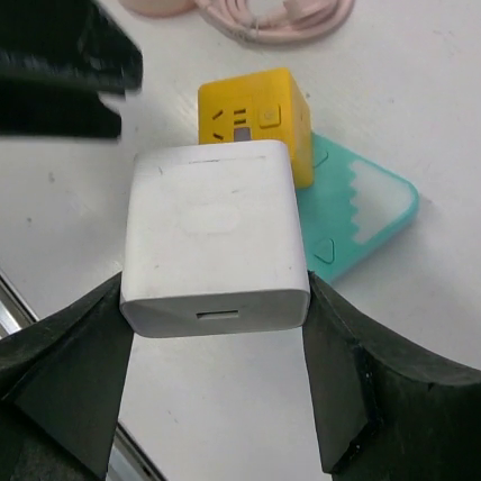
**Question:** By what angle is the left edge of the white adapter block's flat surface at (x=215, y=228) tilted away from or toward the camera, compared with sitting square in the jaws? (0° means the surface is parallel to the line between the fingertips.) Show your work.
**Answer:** Normal (right, down, forward): (-0.05, -0.50, -0.86)
Line between the fingertips: (1.00, 0.00, 0.00)
Result: Away by 3°.

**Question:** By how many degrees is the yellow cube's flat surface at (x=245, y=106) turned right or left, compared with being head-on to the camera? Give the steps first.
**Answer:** Normal (right, down, forward): (-0.34, -0.11, -0.93)
Result: Left by 21°.

